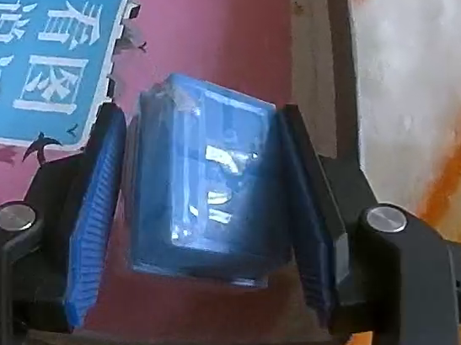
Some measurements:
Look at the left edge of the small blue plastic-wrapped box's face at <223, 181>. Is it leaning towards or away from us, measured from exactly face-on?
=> Towards
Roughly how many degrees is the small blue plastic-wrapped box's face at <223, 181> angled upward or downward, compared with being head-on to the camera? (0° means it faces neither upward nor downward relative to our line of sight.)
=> 22 deg up
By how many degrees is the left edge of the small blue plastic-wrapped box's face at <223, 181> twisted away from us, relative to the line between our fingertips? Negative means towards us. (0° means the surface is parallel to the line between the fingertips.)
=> -23
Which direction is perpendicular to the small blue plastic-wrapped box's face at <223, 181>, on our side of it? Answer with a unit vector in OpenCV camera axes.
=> (0.44, -0.35, -0.82)
